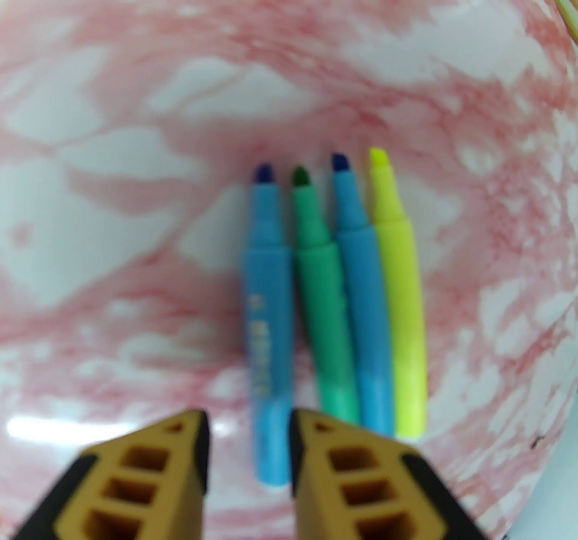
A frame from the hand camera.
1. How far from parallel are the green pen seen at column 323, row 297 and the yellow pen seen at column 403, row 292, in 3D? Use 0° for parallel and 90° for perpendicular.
1°.
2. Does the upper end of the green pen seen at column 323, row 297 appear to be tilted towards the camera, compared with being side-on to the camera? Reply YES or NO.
YES
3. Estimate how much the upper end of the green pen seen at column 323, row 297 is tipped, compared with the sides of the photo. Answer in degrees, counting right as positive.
-10
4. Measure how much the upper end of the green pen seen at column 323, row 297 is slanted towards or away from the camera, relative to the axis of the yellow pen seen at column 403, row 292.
Away from the camera by 1°.
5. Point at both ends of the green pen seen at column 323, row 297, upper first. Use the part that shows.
column 297, row 167 and column 342, row 426
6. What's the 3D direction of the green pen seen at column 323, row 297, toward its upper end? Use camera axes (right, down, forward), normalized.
(-0.19, -0.97, -0.13)
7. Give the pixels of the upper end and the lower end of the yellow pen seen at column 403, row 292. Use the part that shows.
column 375, row 147 and column 411, row 437
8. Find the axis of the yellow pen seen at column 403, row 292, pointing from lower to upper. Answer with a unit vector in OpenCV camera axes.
(-0.20, -0.97, -0.14)
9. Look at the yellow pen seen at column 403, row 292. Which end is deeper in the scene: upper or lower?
The lower end.
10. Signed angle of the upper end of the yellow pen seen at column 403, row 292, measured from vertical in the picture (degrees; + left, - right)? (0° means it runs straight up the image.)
7
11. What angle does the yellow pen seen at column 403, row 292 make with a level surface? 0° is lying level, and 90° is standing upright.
3°.
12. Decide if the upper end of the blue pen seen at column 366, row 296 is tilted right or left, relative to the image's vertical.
Left.
